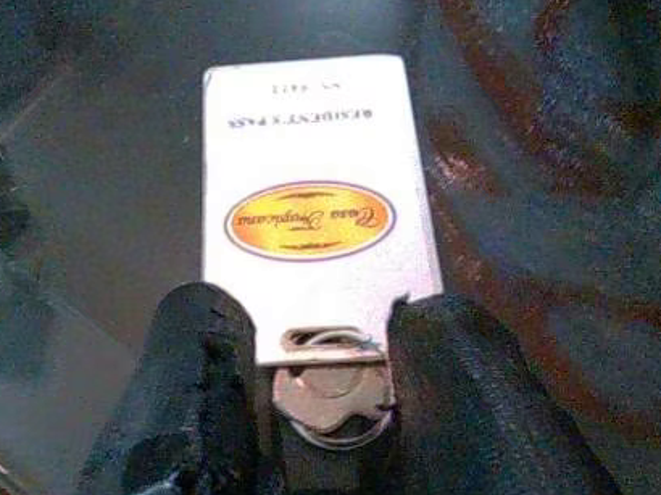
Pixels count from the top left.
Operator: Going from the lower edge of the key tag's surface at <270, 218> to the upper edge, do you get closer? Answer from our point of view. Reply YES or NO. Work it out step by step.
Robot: Normal (right, down, forward): (0.03, -0.53, -0.85)
Result: NO
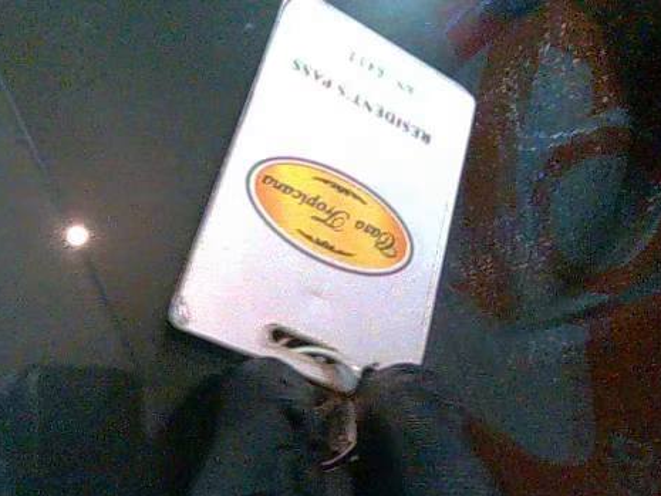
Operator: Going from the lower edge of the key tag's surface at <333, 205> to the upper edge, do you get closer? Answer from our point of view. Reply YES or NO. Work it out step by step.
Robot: Normal (right, down, forward): (0.44, -0.38, -0.81)
Result: NO
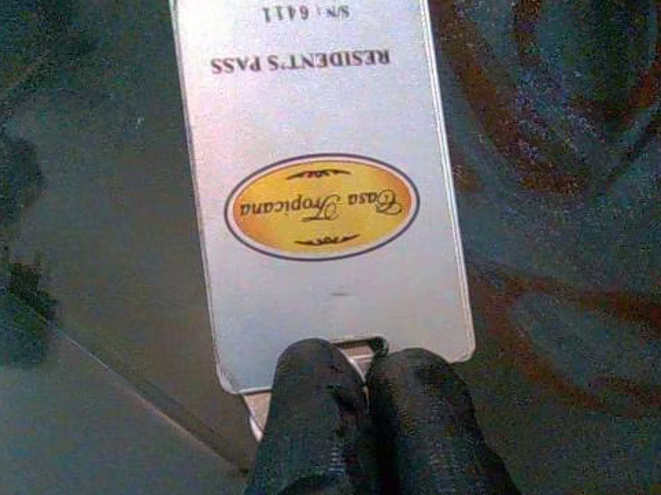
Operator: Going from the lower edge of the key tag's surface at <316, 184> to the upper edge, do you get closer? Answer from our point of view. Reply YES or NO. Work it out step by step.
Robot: Normal (right, down, forward): (0.12, -0.21, -0.97)
Result: NO
